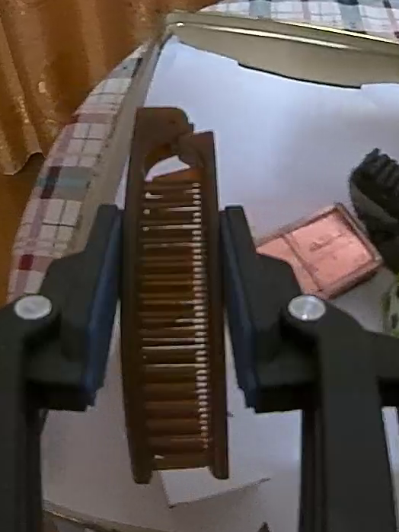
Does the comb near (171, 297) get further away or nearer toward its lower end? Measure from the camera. Nearer.
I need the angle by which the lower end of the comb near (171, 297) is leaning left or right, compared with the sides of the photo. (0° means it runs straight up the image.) 0°.
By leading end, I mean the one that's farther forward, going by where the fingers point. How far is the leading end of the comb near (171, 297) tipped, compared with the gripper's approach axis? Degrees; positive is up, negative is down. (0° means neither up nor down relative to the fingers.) 41
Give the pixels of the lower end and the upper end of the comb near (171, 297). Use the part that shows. (172, 482) and (170, 107)
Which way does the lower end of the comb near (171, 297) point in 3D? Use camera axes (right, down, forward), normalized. (0.03, 0.97, -0.23)
